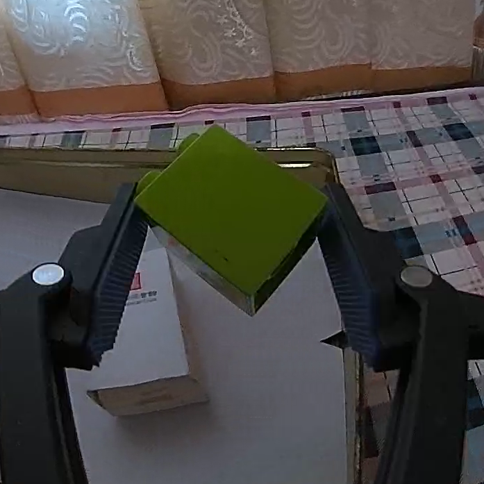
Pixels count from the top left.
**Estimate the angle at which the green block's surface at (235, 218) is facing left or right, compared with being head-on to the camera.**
2° left

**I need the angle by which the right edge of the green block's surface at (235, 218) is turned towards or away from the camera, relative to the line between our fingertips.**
3° towards the camera

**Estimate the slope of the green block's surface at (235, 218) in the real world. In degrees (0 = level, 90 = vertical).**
29°

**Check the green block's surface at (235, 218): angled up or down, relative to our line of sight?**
Up

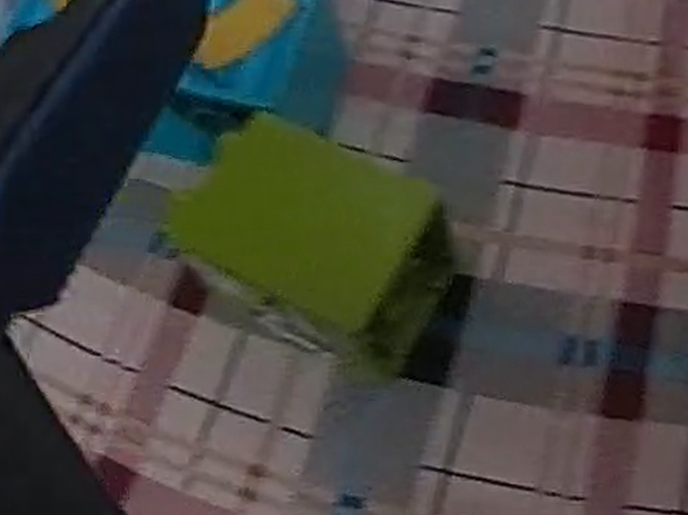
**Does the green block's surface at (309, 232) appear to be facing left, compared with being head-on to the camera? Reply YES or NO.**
YES

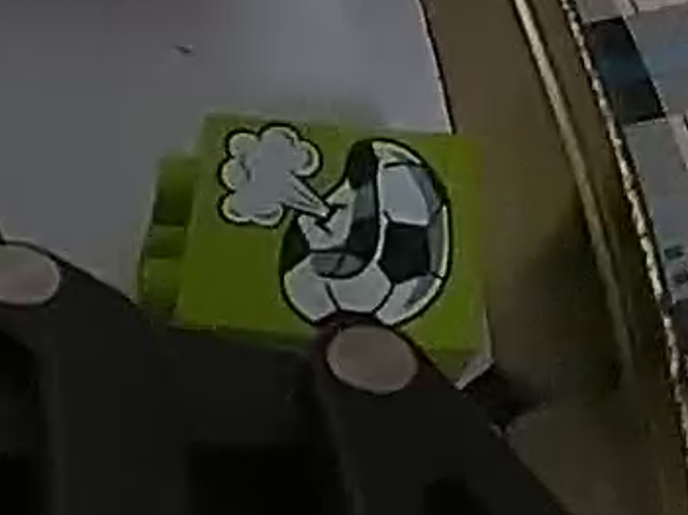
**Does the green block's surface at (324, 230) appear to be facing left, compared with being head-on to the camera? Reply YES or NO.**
NO

